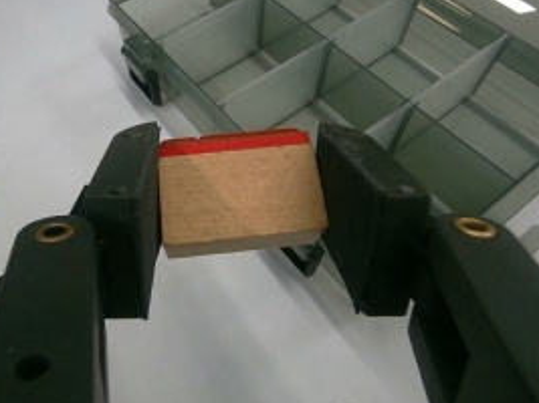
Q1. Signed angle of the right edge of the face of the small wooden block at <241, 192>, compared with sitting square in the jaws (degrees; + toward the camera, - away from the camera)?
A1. 0

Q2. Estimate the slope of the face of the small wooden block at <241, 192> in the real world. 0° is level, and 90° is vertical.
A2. 14°.

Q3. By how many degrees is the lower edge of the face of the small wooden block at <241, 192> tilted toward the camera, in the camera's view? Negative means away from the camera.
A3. 16

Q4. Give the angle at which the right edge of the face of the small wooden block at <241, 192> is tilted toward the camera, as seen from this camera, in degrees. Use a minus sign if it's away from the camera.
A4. -5

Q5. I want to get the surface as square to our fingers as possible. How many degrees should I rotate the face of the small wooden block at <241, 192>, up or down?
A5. Turn it 37° down.

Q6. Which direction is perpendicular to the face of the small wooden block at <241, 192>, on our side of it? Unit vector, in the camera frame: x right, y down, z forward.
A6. [0.14, -0.25, -0.96]

